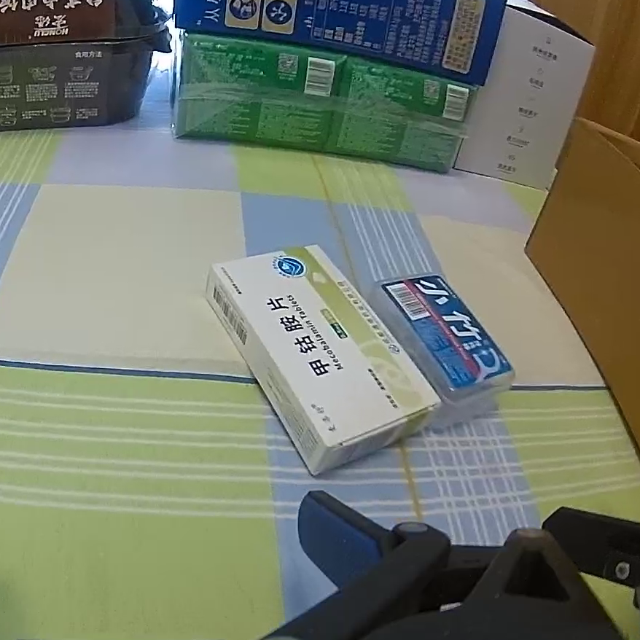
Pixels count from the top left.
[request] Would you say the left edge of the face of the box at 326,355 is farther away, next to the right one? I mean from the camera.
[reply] no
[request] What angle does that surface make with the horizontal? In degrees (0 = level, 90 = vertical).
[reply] 2 degrees
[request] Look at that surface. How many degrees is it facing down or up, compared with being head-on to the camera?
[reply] up by 42 degrees
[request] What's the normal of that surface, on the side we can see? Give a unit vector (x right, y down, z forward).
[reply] [0.26, -0.69, -0.68]
